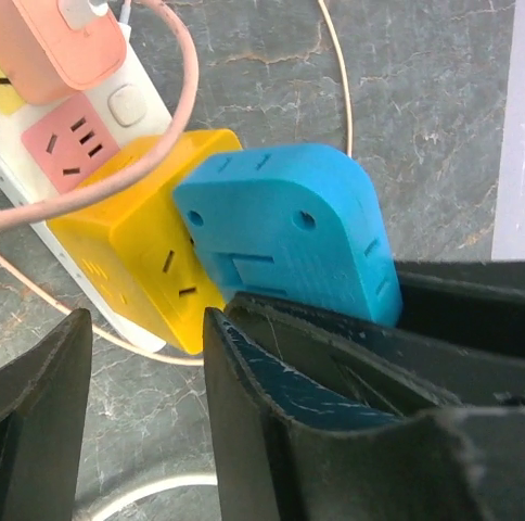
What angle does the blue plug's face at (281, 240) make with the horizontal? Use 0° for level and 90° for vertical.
78 degrees.
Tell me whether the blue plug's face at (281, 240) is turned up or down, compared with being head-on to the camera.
Down.
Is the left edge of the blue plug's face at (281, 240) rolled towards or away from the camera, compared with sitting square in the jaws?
Away.
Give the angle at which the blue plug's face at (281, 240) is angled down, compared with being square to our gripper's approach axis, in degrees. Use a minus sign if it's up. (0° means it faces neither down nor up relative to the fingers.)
1
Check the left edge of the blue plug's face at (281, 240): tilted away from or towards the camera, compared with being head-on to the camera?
Away.
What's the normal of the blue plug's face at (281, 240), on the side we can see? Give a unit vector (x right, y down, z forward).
[-0.45, 0.64, -0.63]
